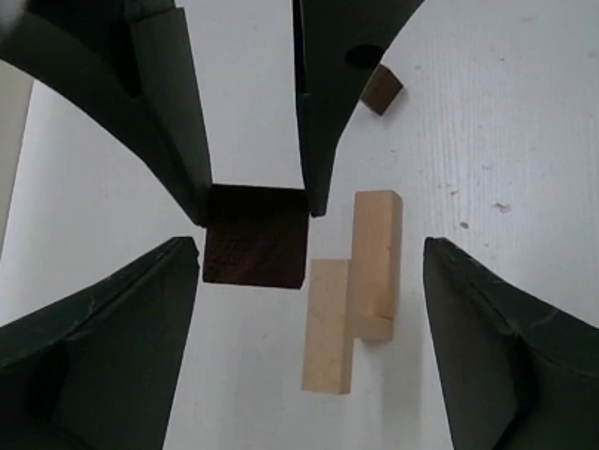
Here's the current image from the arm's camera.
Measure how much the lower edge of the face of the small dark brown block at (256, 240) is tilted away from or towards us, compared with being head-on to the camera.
6 degrees towards.
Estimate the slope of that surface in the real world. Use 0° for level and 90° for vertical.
25 degrees.
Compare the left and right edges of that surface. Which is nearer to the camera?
Right.
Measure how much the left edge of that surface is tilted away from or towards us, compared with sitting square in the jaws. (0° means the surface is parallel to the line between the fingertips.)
1 degree away.
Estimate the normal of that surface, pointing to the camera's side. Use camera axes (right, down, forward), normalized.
[-0.07, -0.13, -0.99]
